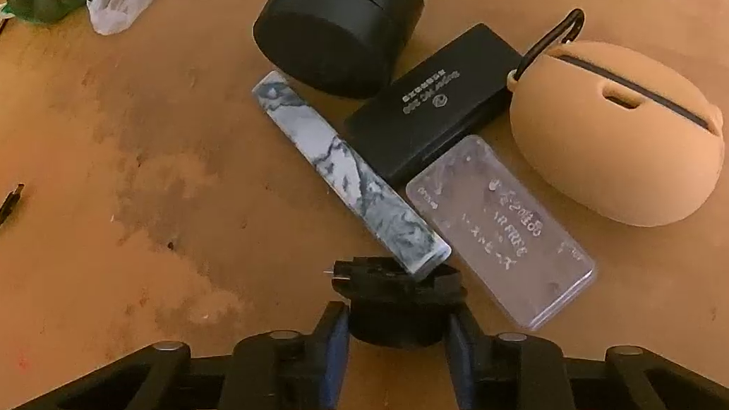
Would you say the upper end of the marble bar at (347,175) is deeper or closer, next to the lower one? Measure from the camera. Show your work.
Ends: upper (261,80); lower (434,270)
Axis, lower to upper (right, down, forward): [-0.57, -0.63, 0.52]
Result: Deeper.
